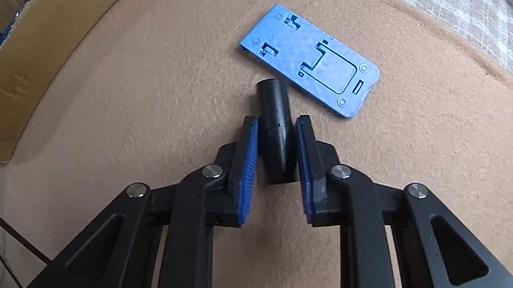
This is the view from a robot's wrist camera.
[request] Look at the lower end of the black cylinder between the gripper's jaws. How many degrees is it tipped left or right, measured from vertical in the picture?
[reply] Right by 4 degrees
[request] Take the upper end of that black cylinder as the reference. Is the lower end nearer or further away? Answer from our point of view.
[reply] Nearer
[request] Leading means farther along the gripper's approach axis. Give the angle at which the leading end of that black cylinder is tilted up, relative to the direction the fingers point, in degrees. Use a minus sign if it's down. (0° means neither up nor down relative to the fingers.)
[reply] 50
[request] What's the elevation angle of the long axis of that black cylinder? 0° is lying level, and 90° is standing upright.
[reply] 3 degrees
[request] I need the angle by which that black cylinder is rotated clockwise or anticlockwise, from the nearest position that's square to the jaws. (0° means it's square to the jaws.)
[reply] Anticlockwise by 6 degrees
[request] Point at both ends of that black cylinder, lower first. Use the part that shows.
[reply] (280,184) and (272,78)
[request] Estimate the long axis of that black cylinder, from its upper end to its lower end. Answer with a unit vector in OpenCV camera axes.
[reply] [0.05, 0.99, -0.11]
